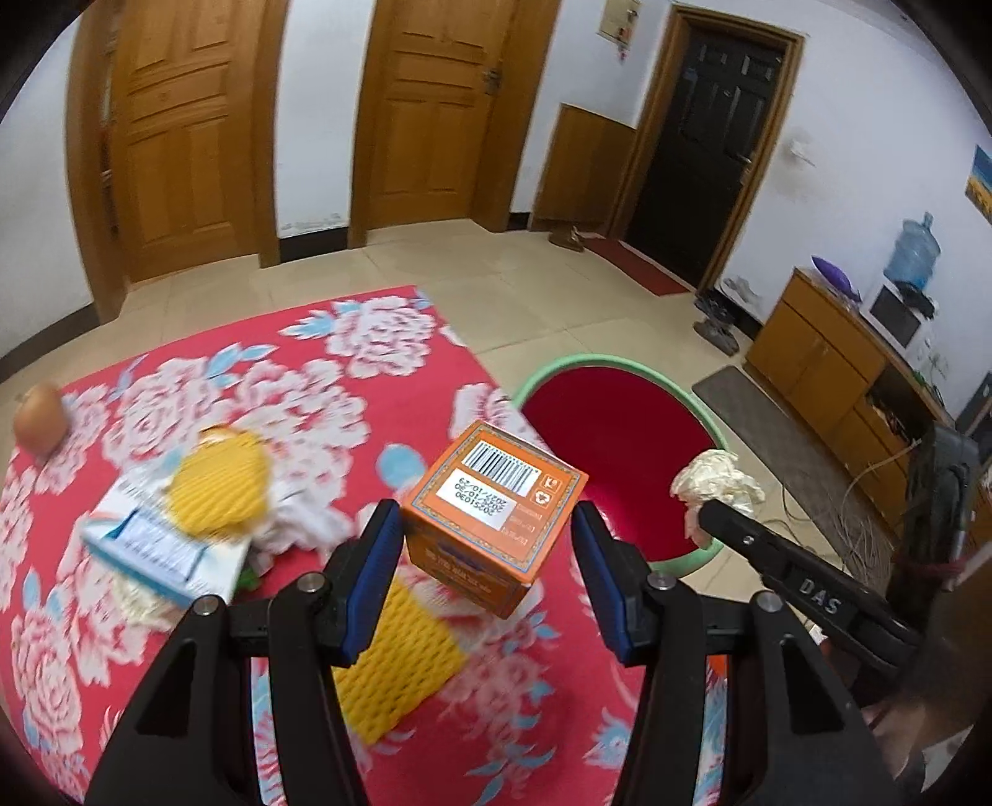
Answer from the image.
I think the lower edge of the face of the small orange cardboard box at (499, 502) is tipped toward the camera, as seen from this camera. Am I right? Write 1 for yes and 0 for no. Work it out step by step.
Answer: Normal (right, down, forward): x=0.10, y=-0.67, z=-0.74
Result: 1
